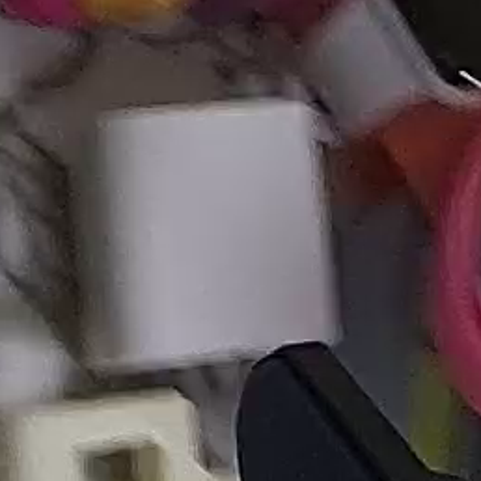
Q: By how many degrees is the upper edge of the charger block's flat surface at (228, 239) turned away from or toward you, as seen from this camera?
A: 8 deg away from me
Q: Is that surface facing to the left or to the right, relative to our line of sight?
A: to the right
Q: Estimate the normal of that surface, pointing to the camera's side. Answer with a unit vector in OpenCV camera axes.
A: [0.38, -0.13, -0.91]
